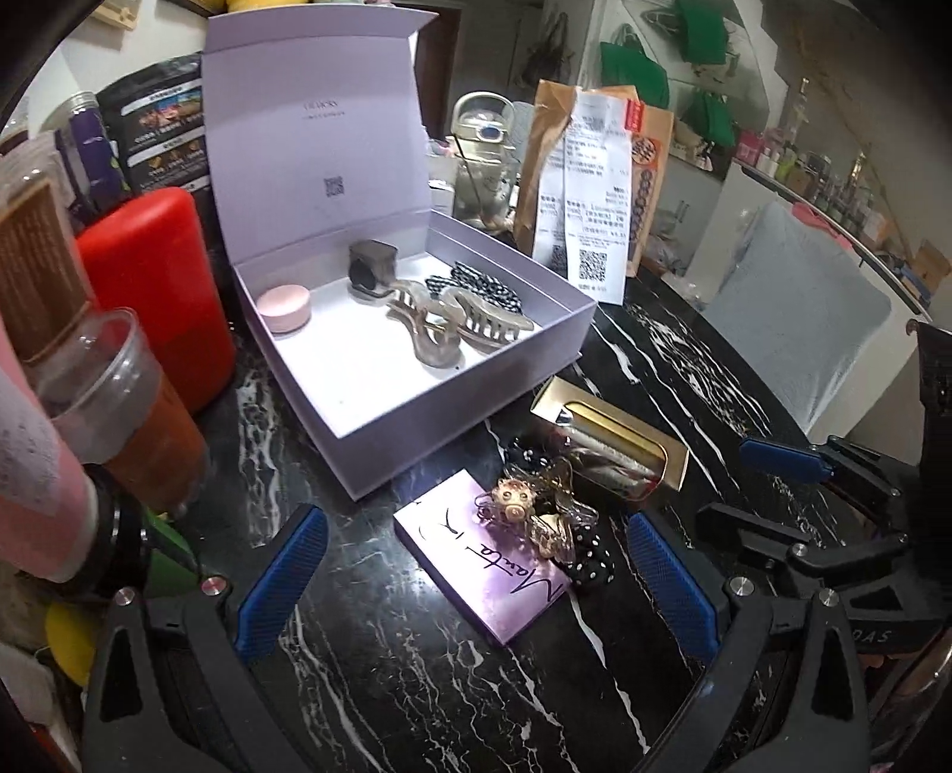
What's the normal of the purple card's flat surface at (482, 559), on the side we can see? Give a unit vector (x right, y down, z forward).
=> (0.13, -0.69, -0.71)
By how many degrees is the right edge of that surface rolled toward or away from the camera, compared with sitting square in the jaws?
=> 6 deg away
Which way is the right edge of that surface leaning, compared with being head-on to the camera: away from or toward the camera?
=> Away
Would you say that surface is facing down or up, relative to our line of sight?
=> Up
